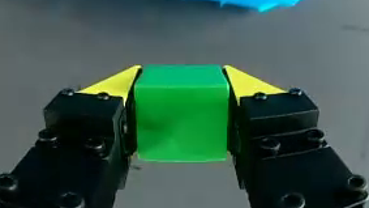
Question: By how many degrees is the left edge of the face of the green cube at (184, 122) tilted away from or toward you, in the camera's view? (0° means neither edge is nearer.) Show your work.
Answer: Normal (right, down, forward): x=0.00, y=0.29, z=-0.96
Result: 0 degrees.

